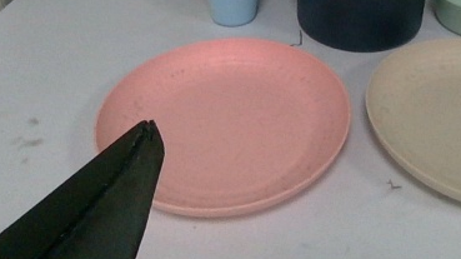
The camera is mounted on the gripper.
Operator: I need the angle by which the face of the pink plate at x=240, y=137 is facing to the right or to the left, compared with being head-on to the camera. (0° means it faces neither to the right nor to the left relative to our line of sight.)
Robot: To the left by 6°
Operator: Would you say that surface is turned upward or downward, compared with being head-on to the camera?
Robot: Upward
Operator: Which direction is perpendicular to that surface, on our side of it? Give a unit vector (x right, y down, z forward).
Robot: (-0.09, -0.73, -0.68)
